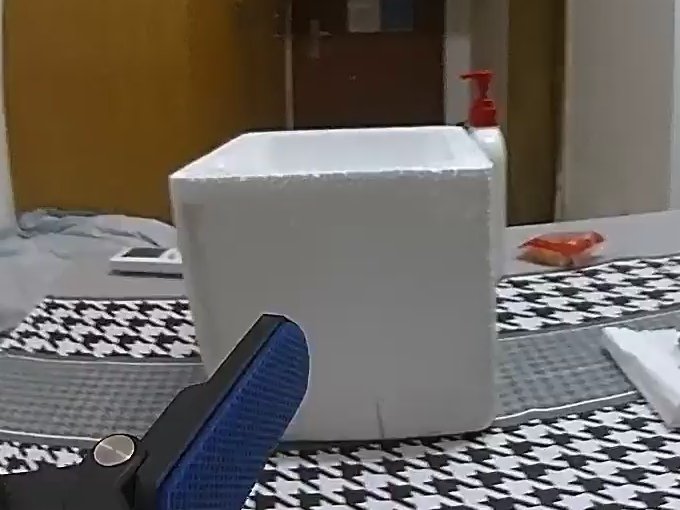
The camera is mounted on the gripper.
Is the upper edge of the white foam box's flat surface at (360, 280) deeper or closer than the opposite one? closer
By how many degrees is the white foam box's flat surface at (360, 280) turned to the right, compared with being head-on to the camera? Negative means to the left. -3
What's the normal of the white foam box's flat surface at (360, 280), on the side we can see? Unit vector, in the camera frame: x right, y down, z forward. (-0.08, 0.32, -0.94)
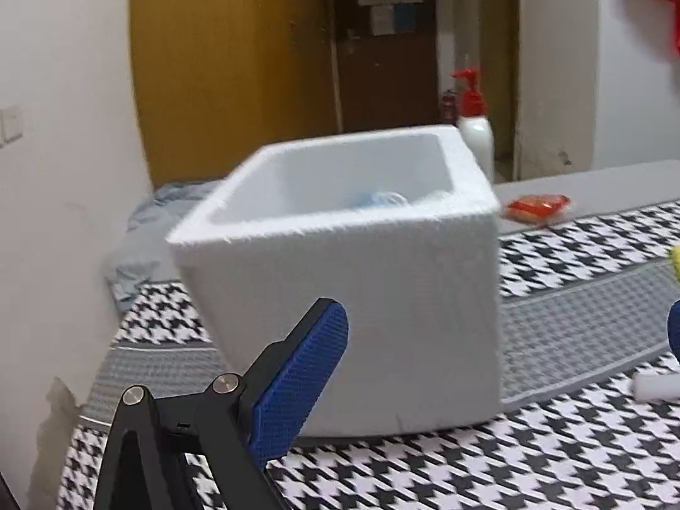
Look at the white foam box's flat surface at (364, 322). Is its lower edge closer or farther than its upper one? farther
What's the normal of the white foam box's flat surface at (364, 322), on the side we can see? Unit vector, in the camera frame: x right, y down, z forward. (-0.14, 0.51, -0.85)
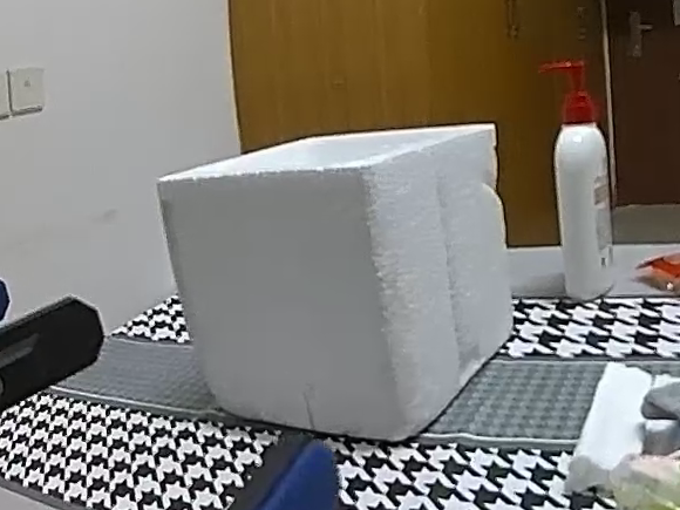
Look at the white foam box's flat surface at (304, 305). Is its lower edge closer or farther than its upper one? farther
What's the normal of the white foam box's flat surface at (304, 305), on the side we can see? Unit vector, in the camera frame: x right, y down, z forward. (-0.55, 0.28, -0.79)
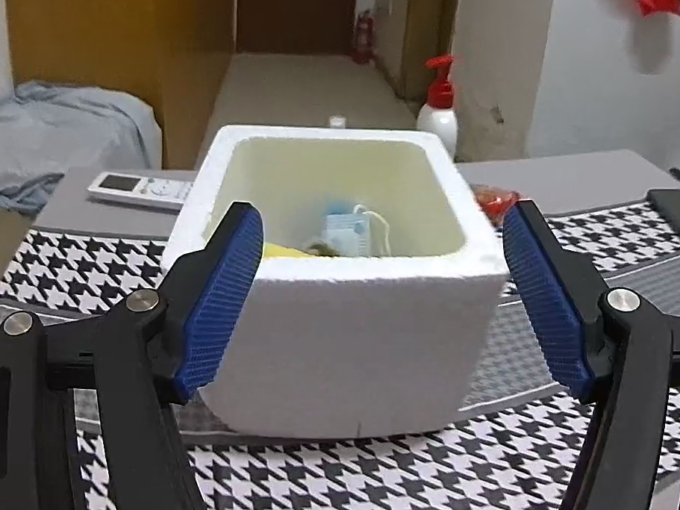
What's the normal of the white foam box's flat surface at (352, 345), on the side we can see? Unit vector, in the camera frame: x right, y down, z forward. (0.05, 0.63, -0.78)
